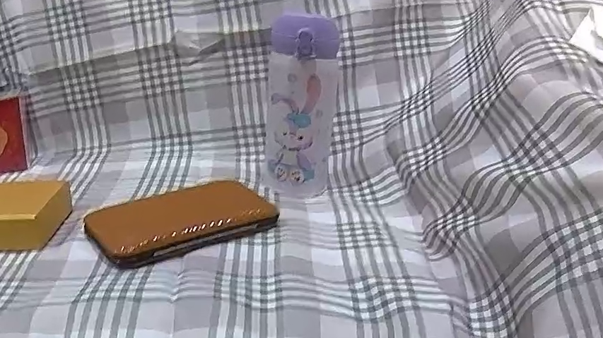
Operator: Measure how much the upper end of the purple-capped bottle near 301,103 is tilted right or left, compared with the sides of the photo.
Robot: Right by 4°
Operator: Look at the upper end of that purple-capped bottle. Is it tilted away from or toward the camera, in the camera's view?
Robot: Toward
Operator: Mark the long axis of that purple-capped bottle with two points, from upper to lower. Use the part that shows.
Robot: 306,13 and 294,195
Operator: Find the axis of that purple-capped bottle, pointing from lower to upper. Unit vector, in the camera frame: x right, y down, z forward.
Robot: [0.09, -0.92, -0.37]
